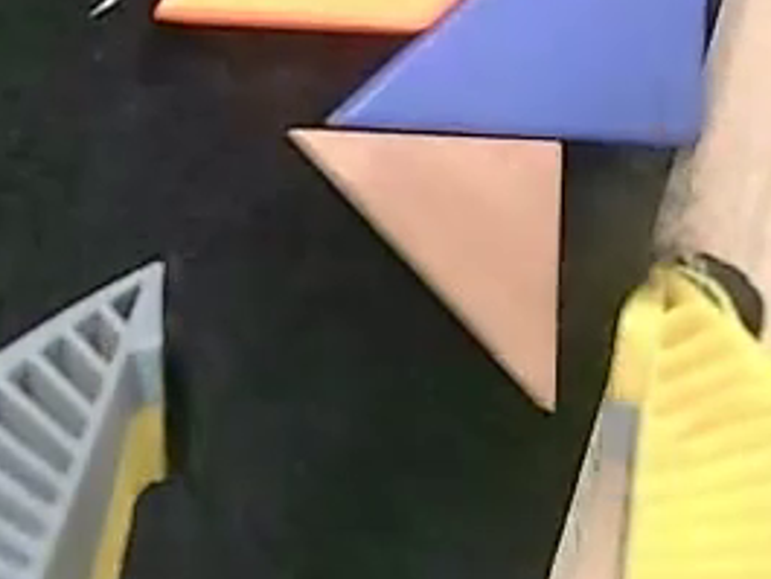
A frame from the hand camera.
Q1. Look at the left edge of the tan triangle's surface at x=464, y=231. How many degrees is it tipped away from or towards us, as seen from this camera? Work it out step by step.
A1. Normal (right, down, forward): (0.12, 0.17, -0.98)
Result: towards by 11°

